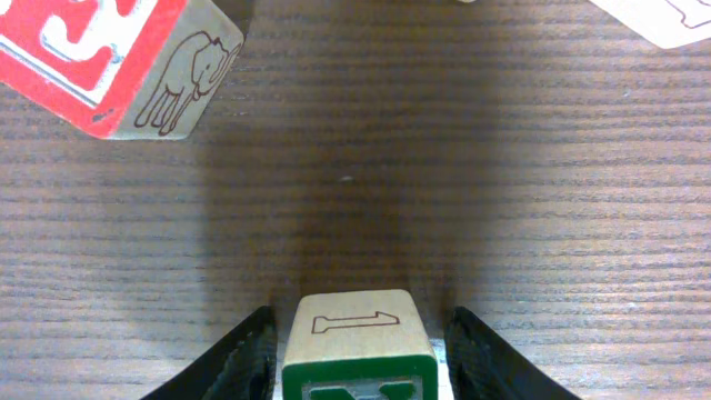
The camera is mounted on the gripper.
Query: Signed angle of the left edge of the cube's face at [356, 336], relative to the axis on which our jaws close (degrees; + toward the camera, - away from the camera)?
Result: -3
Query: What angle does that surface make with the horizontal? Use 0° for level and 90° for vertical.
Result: 88 deg.
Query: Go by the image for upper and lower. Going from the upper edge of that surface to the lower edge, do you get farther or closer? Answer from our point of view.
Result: Closer.
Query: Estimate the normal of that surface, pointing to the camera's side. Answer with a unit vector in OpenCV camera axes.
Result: [-0.04, -0.98, -0.20]
